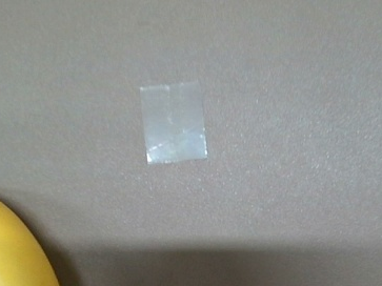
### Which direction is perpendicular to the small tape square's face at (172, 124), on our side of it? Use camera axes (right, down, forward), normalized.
[-0.08, -0.17, -0.98]

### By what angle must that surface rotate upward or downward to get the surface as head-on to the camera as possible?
turn it downward by 12 deg

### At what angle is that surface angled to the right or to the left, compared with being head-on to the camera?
to the left by 7 deg

